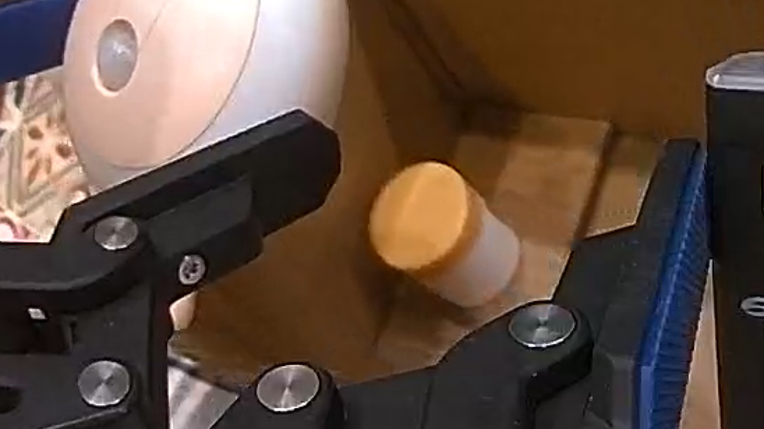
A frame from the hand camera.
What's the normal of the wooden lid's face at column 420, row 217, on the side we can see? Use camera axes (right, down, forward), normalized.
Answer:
[-0.50, -0.35, -0.79]
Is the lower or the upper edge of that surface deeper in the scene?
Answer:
Upper.
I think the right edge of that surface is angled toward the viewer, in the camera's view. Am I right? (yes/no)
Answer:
Yes.
